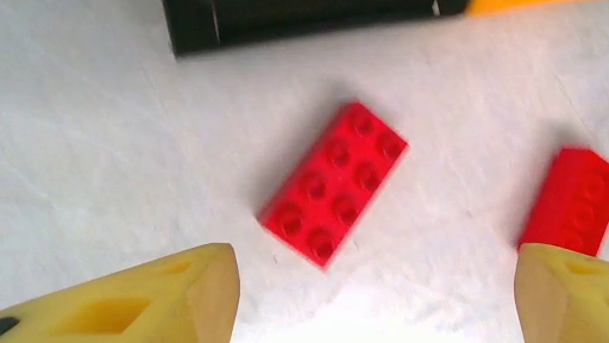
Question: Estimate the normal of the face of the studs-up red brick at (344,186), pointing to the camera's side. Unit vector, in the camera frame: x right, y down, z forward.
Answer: [0.20, 0.06, -0.98]

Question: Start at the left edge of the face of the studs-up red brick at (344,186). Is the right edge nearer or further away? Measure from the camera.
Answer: Further away.

